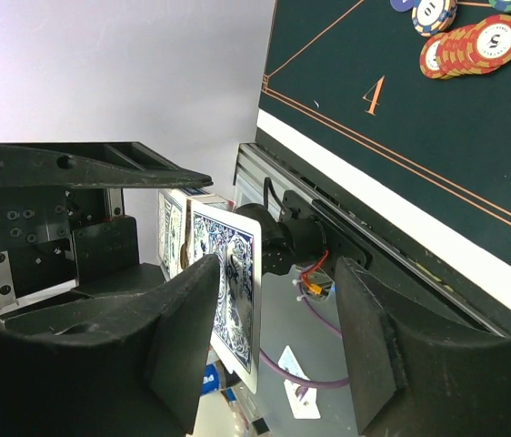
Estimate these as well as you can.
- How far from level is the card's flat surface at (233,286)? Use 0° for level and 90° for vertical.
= 5 deg
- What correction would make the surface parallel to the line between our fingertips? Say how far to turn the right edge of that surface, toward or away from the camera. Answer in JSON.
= {"turn": "away", "degrees": 58}
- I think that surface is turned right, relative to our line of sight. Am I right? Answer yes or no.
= no
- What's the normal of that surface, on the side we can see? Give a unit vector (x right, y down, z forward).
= [-0.88, 0.01, -0.47]
